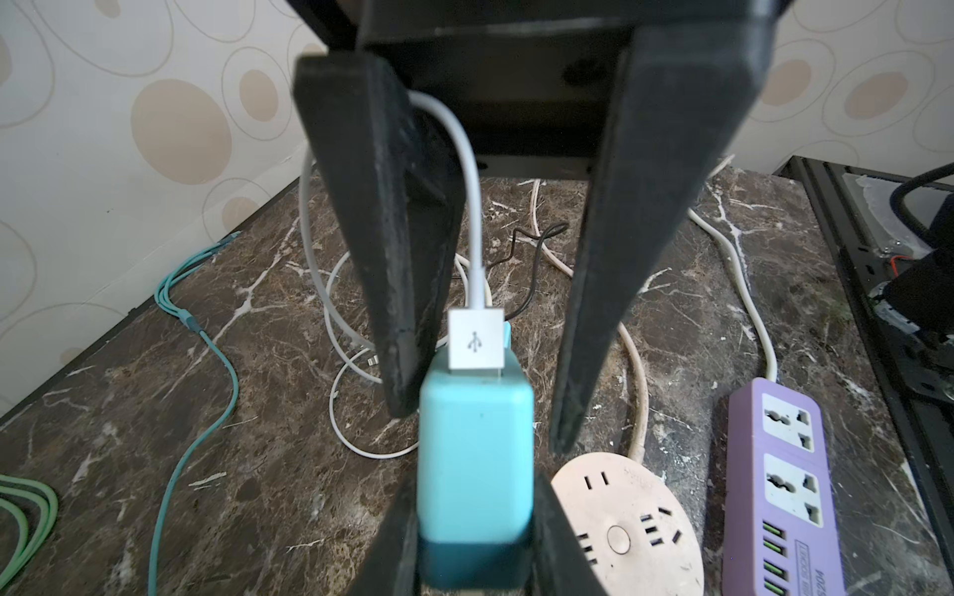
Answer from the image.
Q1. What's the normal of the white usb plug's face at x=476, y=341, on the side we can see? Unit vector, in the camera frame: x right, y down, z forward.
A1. [0.06, 0.01, -1.00]

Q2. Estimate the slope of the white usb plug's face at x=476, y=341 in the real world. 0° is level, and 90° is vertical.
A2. 40 degrees.

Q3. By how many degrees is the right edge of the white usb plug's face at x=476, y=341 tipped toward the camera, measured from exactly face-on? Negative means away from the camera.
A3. -3

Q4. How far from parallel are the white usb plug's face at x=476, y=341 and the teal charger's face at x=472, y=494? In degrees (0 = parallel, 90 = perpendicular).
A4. 2 degrees.

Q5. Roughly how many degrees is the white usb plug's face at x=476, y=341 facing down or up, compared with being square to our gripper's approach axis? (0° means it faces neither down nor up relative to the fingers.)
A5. Up by 26 degrees.

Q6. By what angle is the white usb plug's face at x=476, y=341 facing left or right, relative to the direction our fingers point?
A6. Right by 2 degrees.

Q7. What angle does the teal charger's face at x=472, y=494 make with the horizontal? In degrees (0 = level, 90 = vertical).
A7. 41 degrees.

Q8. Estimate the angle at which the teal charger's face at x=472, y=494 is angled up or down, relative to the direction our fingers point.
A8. Up by 24 degrees.

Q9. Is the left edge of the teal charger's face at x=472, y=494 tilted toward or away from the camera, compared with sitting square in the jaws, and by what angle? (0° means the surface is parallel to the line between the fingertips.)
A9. 0 degrees.

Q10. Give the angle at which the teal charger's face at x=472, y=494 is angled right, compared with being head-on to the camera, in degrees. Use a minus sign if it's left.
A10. 1

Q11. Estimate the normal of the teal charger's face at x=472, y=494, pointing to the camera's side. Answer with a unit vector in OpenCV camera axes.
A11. [0.03, 0.04, -1.00]

